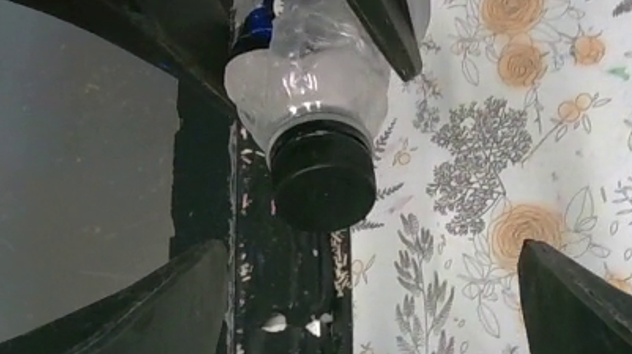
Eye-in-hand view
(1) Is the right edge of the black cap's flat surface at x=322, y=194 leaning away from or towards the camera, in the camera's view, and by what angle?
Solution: 3° away.
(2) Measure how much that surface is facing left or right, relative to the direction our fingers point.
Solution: 7° right.
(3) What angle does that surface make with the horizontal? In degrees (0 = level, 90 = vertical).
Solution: 63°.
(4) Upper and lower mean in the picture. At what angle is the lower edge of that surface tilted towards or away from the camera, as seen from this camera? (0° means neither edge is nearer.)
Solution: 43° away.
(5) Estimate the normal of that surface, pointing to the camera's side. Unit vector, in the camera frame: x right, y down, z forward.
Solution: [0.03, 0.67, -0.74]
